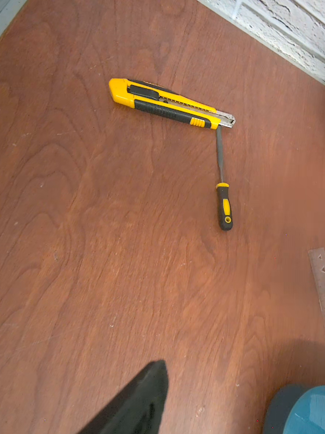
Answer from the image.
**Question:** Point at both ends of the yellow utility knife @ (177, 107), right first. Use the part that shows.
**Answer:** (234, 125) and (108, 85)

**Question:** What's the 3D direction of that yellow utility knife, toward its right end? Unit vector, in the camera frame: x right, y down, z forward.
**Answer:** (0.99, 0.13, 0.05)

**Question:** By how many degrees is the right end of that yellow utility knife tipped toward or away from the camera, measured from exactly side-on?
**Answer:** 3 degrees away.

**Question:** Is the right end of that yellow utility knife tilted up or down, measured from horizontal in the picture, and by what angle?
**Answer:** 18 degrees down.

